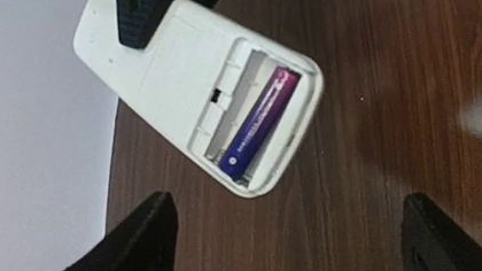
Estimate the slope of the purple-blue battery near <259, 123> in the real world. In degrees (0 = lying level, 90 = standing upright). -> 2 degrees
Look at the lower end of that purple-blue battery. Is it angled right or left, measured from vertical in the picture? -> left
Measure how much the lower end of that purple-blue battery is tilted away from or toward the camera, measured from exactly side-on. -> 16 degrees away from the camera
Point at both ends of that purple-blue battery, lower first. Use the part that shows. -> <226, 175> and <292, 70>
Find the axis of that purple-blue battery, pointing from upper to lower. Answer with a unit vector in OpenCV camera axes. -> x=-0.50, y=0.81, z=0.32
